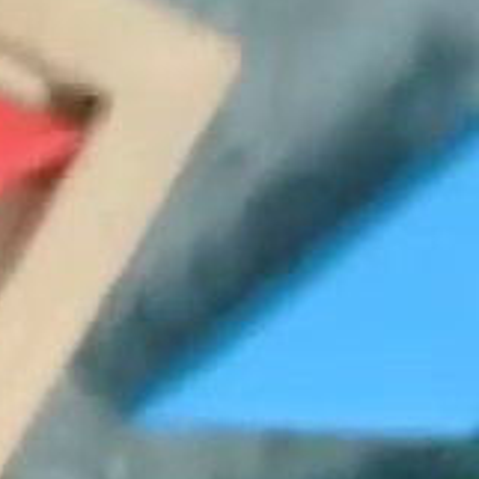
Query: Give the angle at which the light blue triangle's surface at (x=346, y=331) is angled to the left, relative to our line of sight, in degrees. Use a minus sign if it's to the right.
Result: -24
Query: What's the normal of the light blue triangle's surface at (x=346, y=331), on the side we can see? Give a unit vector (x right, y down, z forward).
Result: [0.35, 0.04, -0.94]
